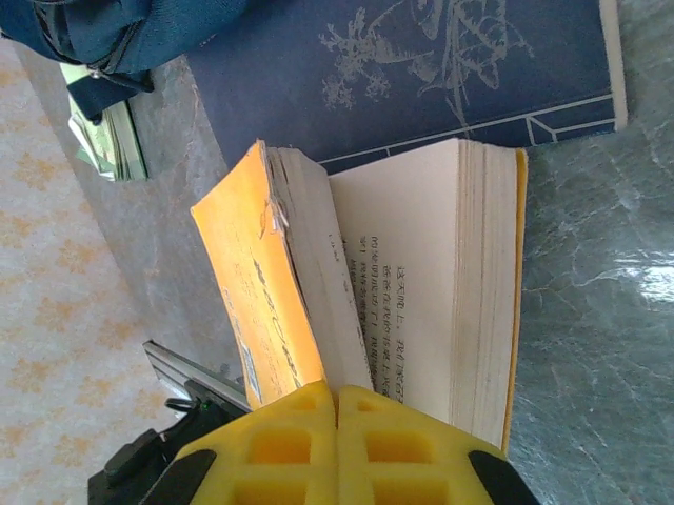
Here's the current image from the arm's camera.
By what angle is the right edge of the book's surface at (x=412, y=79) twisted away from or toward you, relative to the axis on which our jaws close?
Toward me by 44 degrees.
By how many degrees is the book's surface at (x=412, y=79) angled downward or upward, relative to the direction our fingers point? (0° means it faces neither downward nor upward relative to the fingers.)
Downward by 6 degrees.
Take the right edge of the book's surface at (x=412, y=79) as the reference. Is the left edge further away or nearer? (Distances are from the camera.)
Further away.
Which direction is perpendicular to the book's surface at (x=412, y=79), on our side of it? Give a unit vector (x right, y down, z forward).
(-0.70, 0.39, -0.59)
